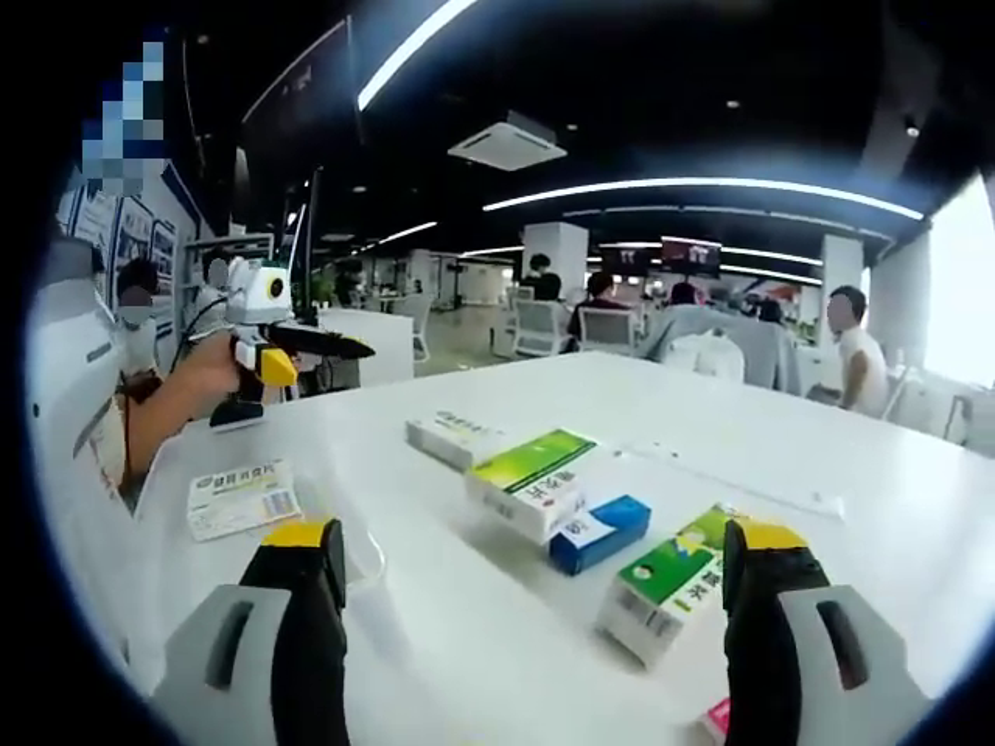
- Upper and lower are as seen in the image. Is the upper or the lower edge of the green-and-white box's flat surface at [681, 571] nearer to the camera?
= the lower edge
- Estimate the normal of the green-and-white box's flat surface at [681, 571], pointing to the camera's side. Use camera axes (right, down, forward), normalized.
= x=0.03, y=-0.97, z=-0.25
